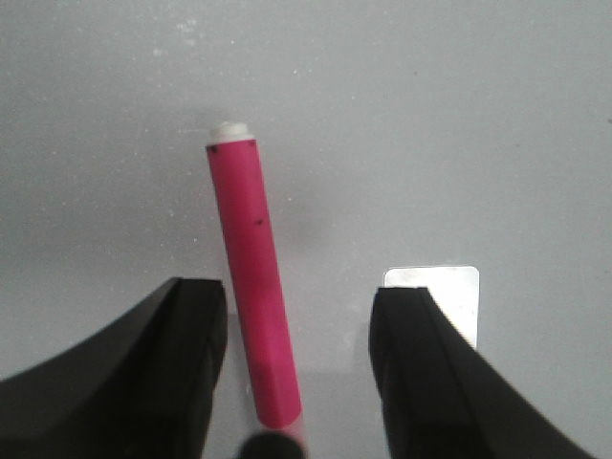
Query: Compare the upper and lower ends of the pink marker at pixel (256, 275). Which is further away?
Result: The lower end
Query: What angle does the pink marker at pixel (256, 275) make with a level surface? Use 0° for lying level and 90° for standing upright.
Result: 1°
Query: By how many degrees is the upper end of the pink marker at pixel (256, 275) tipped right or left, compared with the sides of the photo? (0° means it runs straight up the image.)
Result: Left by 10°
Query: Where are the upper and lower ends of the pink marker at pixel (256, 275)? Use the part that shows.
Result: (228, 123) and (286, 443)
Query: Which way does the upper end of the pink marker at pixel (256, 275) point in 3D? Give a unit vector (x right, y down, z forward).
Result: [-0.16, -0.97, -0.19]
